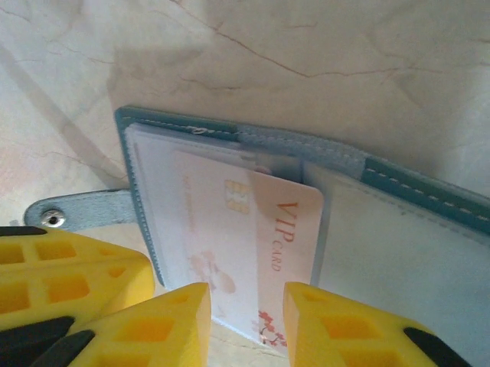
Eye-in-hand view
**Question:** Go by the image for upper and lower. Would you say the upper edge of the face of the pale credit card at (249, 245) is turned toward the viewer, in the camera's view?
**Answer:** Yes

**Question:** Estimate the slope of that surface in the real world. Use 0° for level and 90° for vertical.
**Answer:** 1 degree

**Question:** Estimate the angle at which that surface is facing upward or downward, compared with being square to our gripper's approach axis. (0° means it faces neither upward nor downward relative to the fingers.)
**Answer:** 4 degrees downward

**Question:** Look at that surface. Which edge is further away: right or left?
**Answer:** The left edge

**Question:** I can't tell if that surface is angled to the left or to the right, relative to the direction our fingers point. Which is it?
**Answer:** To the left

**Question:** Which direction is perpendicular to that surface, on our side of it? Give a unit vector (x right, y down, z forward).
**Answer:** x=-0.48, y=0.45, z=-0.75

